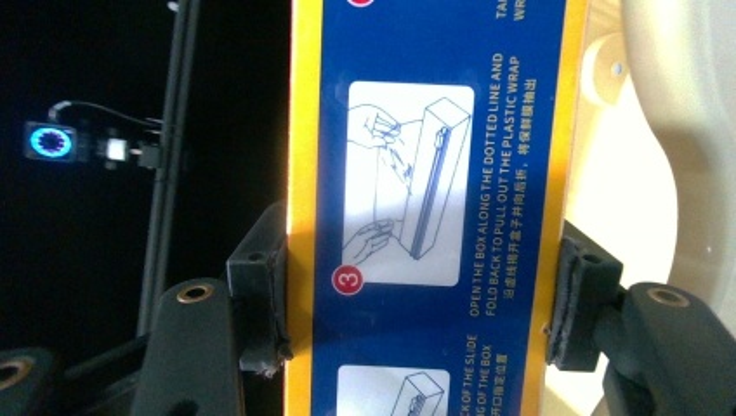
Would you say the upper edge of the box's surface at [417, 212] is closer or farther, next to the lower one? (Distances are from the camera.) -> closer
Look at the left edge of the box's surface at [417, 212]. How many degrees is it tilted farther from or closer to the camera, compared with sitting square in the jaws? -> 2° farther from the camera
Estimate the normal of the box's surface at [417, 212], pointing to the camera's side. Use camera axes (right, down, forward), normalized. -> x=-0.02, y=0.15, z=-0.99
